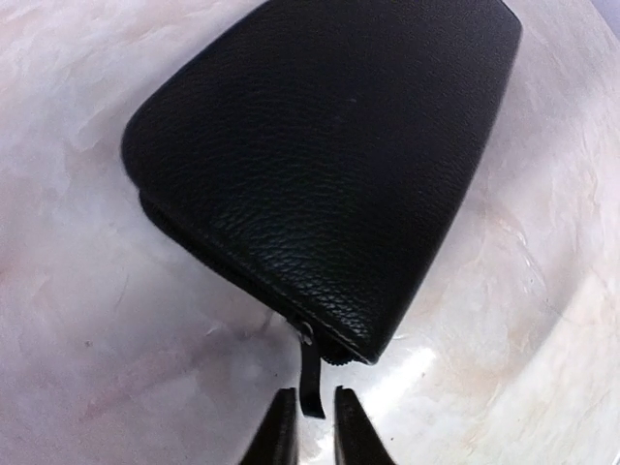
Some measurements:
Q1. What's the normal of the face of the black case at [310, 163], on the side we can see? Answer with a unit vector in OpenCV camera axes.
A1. [0.29, -0.17, -0.94]

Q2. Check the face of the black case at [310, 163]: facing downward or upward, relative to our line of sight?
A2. Up

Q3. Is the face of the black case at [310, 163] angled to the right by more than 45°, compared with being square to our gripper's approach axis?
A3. No

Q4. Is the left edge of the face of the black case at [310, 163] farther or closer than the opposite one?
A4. Closer

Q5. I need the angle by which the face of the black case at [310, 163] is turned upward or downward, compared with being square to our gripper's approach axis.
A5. 36° up

